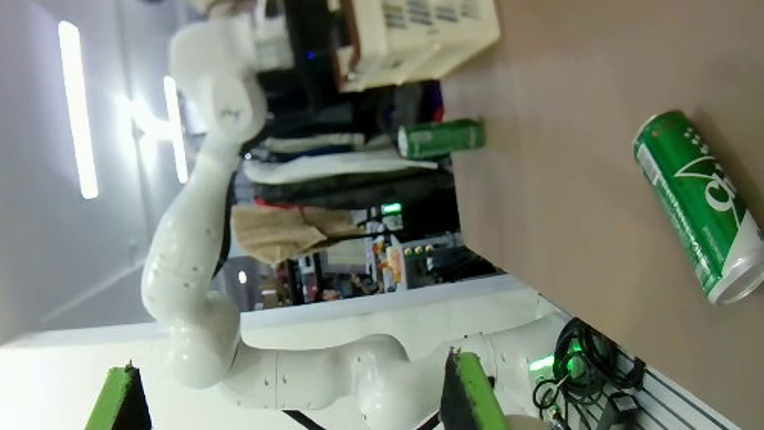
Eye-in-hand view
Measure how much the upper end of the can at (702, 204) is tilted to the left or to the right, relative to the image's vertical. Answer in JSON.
{"direction": "left", "degrees": 28}
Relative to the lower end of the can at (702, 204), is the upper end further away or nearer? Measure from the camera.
further away
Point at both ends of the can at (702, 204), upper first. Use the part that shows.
(651, 118) and (746, 295)
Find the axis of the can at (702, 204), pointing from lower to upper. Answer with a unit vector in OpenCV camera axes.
x=-0.14, y=-0.78, z=0.61
